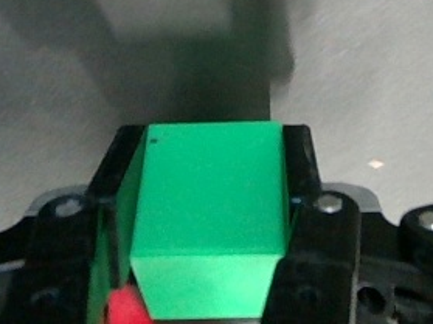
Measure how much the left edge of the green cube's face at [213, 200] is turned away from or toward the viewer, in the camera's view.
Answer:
away by 5°
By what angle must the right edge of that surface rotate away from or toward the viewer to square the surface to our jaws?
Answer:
0°
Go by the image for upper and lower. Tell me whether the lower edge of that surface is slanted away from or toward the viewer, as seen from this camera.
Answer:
toward
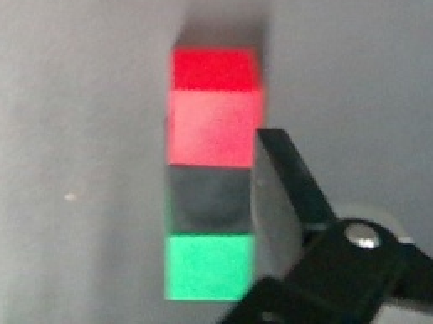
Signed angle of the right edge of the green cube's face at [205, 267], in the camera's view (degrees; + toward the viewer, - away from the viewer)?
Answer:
1
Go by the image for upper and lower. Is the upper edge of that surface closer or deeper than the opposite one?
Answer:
closer
